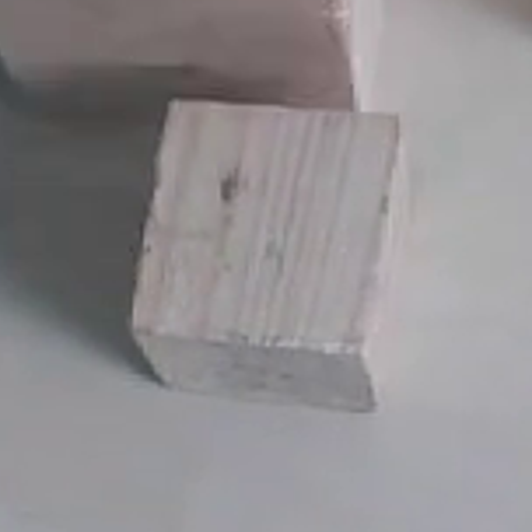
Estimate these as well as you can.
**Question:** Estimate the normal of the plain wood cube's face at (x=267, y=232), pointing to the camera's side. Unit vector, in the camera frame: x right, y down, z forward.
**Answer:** x=-0.14, y=-0.30, z=-0.94

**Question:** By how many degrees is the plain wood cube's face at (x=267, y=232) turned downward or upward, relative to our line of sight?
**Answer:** Up by 19 degrees

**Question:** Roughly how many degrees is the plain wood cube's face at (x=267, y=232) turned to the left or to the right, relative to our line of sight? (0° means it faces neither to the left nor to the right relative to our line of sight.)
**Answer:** Left by 9 degrees

